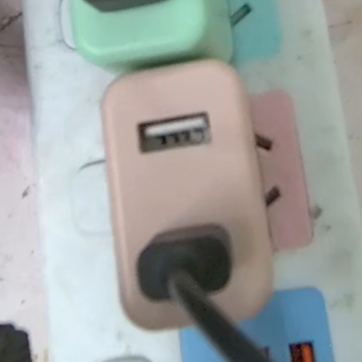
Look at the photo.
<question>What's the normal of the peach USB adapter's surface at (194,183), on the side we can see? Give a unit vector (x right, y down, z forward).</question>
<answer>[-0.11, 0.02, -0.99]</answer>
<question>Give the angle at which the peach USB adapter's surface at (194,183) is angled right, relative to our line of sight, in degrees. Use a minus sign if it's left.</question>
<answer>-5</answer>
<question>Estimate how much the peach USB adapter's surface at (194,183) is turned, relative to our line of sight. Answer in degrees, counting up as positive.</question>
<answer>-1</answer>
